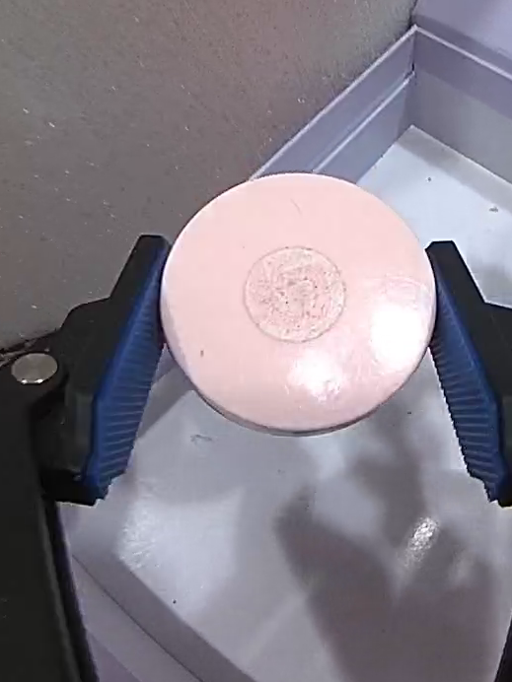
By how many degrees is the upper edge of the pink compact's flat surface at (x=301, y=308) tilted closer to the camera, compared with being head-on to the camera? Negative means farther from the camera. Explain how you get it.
Normal (right, down, forward): x=-0.06, y=-0.23, z=-0.97
Result: -16
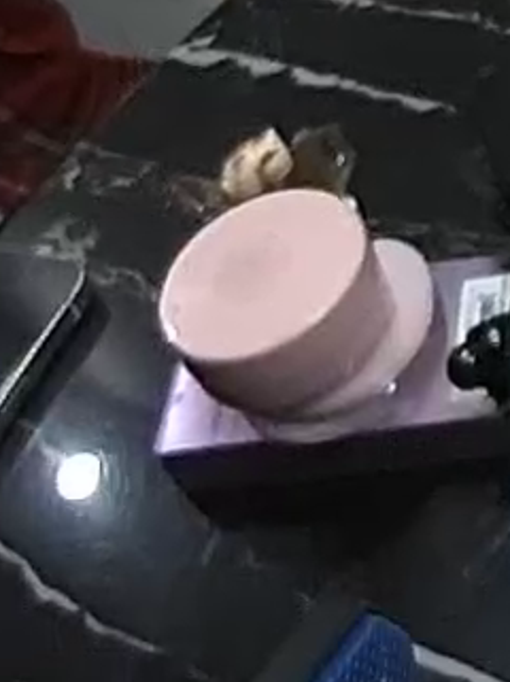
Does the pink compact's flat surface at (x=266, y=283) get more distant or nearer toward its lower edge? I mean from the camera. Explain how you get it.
Normal (right, down, forward): x=-0.42, y=-0.62, z=-0.66
Result: nearer
